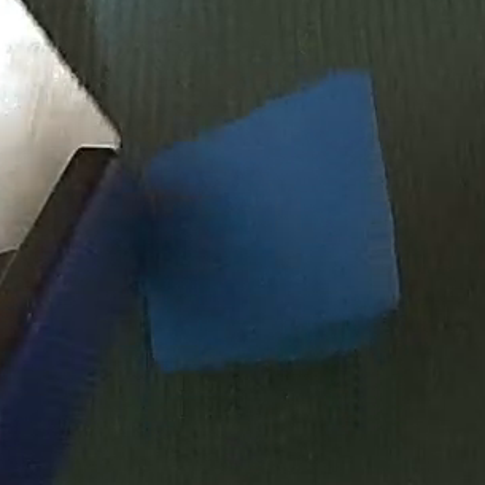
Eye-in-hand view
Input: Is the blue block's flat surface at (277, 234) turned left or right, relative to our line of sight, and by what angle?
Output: left by 22 degrees
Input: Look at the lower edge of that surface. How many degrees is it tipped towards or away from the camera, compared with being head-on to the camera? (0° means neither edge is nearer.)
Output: away from the camera by 6 degrees
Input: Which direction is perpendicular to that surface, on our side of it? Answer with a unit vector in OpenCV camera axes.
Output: [-0.41, 0.10, -0.91]
